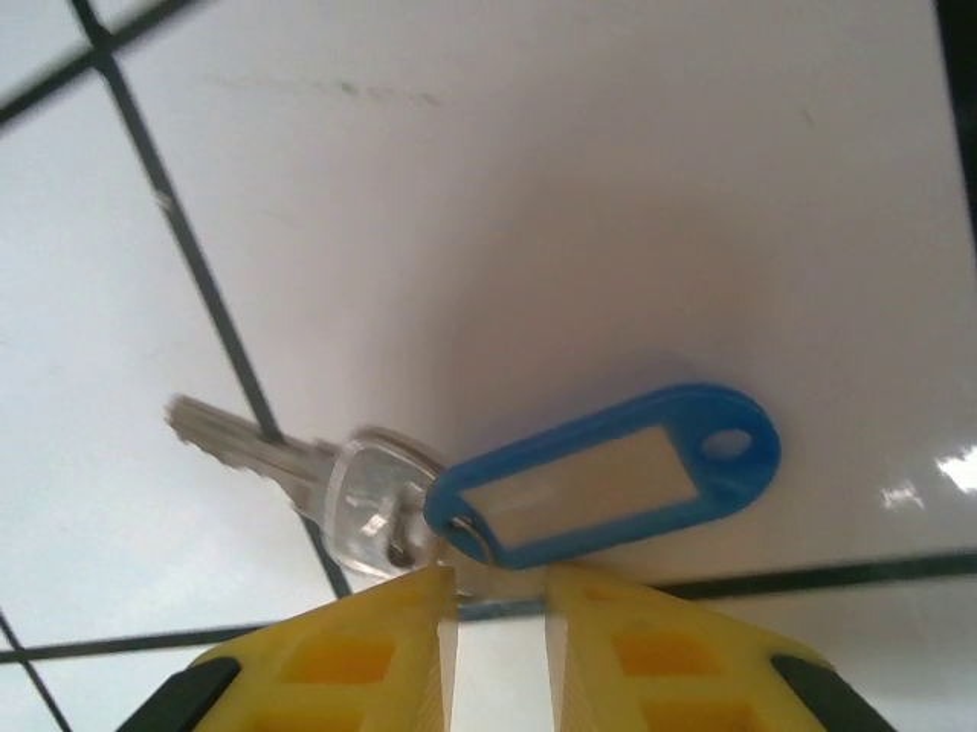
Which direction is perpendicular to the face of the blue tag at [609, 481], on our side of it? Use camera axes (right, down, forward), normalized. [-0.29, 0.33, -0.90]
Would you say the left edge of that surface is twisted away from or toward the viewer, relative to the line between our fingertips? away
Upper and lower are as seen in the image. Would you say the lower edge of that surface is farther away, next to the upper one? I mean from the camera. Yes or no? yes
